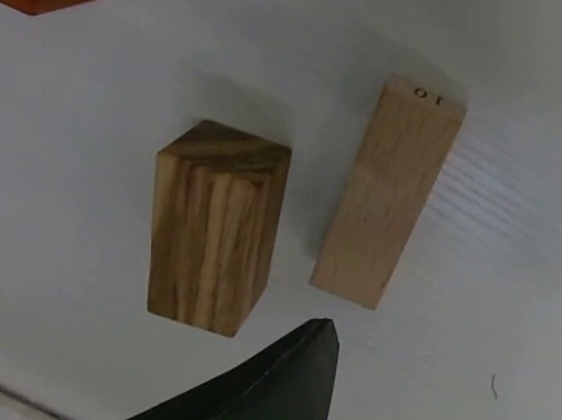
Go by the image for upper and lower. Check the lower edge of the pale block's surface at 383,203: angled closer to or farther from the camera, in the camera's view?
farther from the camera
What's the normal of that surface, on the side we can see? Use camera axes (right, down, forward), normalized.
x=-0.31, y=0.48, z=-0.82
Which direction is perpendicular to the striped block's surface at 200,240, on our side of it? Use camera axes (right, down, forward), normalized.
x=-0.27, y=0.44, z=-0.85
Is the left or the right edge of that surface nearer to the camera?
the right edge
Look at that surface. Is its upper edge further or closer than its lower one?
closer
